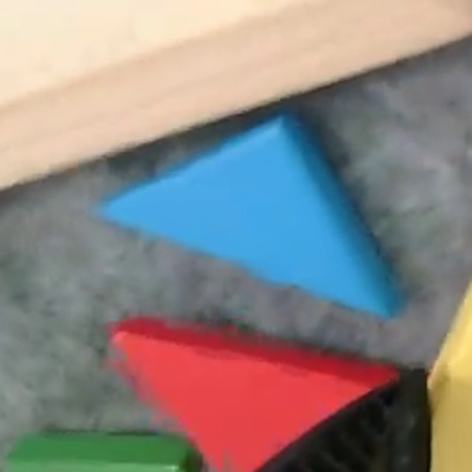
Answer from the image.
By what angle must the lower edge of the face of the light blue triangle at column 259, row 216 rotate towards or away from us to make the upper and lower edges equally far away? turn it towards us by 29°
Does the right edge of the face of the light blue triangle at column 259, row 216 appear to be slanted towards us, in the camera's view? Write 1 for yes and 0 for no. 1
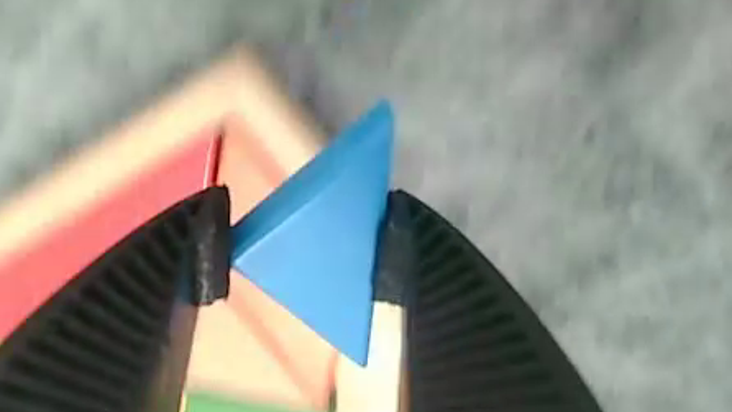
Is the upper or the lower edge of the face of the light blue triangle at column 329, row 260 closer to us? upper
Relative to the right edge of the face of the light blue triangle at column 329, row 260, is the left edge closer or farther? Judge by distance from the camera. closer
